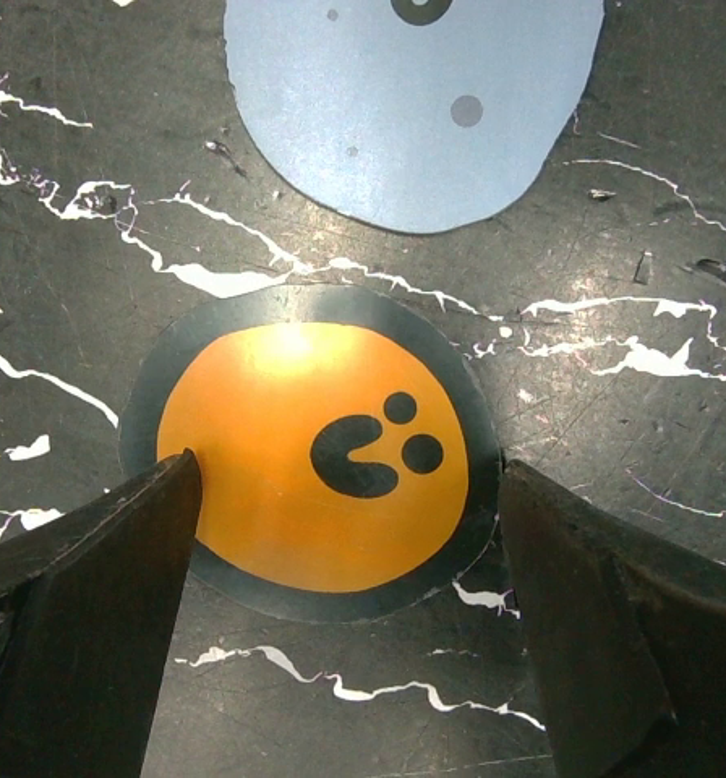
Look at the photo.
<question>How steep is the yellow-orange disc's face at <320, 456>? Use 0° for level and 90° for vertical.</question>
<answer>1°</answer>
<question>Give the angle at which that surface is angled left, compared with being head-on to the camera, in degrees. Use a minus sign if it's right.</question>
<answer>5</answer>
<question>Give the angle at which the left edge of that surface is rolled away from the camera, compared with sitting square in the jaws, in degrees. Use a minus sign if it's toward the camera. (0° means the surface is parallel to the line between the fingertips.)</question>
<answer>1</answer>
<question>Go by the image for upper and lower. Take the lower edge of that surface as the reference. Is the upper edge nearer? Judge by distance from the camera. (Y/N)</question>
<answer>Y</answer>
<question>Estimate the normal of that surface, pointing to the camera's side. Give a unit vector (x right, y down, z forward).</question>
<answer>(-0.02, 0.13, -0.99)</answer>
